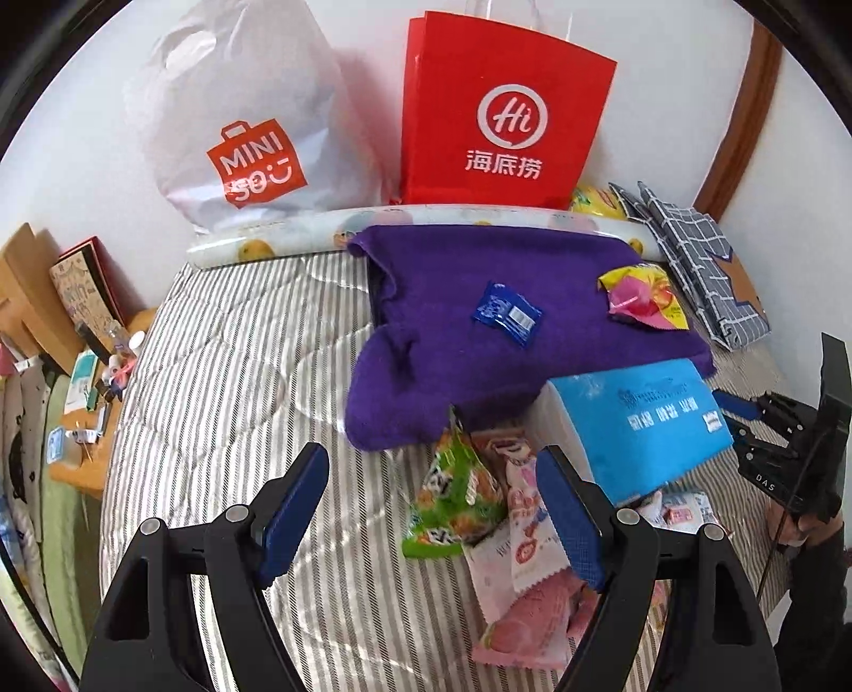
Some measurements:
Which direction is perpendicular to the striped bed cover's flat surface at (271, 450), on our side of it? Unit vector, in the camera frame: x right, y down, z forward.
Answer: (0.08, -0.64, -0.76)
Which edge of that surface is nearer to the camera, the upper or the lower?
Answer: lower
